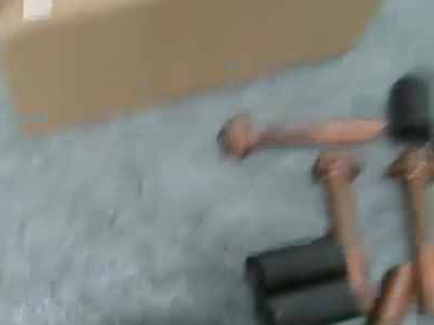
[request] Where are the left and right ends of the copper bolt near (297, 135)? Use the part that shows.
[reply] (218, 139) and (385, 131)
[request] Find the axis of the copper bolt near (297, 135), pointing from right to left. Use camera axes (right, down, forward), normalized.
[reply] x=-0.93, y=0.03, z=-0.36
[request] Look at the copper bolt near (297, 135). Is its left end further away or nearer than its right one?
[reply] nearer
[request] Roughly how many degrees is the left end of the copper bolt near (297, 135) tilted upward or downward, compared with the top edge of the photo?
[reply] 3° down
